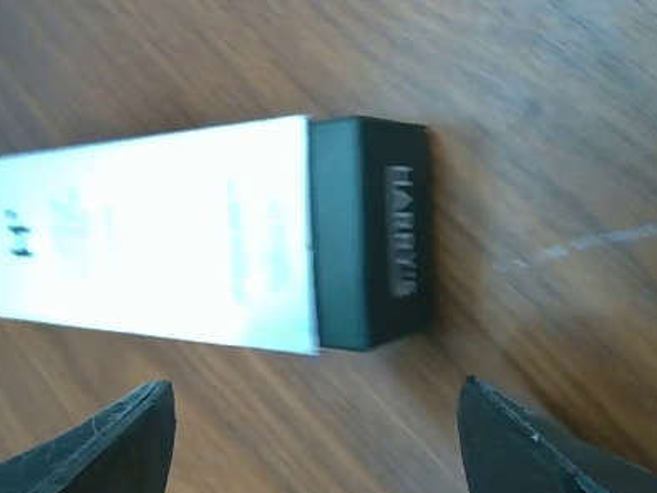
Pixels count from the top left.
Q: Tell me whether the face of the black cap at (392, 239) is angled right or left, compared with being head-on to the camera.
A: Right.
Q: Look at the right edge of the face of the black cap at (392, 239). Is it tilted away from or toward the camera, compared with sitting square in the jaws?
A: Away from the camera.
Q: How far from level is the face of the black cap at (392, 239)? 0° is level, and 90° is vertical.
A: 87°.
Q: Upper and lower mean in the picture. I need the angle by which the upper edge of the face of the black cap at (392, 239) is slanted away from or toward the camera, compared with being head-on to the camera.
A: 1° toward the camera.
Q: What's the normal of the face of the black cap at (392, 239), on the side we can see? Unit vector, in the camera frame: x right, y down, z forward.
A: x=0.80, y=0.01, z=-0.59
